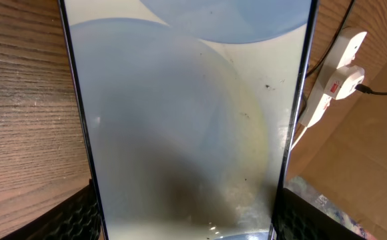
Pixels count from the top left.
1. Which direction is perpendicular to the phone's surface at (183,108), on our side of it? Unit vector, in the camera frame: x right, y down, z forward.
x=0.02, y=0.34, z=-0.94
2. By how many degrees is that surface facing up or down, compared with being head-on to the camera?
Down by 17°
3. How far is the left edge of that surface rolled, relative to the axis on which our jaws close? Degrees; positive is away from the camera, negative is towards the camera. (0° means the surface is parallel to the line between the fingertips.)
-1
